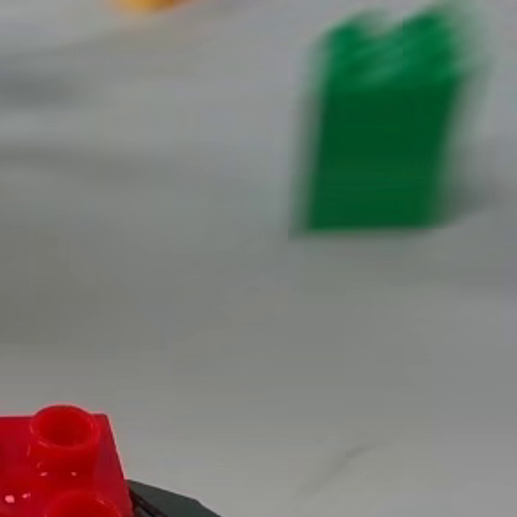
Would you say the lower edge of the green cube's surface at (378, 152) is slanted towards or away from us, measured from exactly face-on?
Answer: Away
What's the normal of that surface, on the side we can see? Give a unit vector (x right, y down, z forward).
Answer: [-0.03, 0.51, -0.86]
